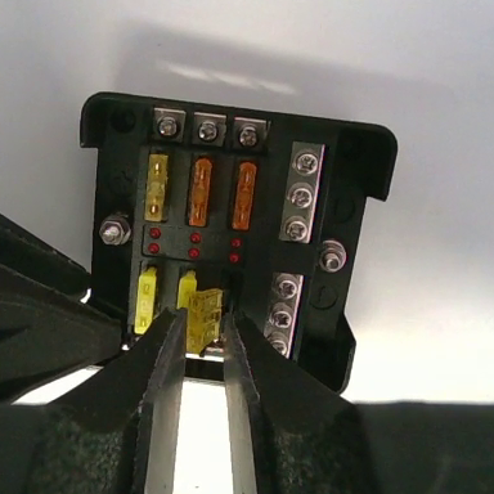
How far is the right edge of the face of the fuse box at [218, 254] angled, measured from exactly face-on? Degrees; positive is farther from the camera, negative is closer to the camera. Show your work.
Normal (right, down, forward): [-0.02, 0.21, -0.98]
Result: -5
